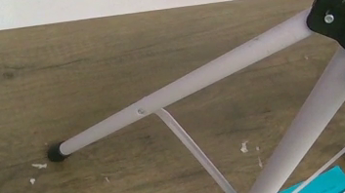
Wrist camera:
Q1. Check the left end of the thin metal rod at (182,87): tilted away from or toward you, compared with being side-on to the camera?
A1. away

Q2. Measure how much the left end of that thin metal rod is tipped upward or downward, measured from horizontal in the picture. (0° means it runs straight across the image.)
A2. 28 degrees down

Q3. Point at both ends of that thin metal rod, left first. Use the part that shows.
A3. (60,151) and (312,20)

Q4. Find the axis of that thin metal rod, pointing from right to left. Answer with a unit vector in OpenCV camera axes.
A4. x=-0.67, y=0.34, z=0.66

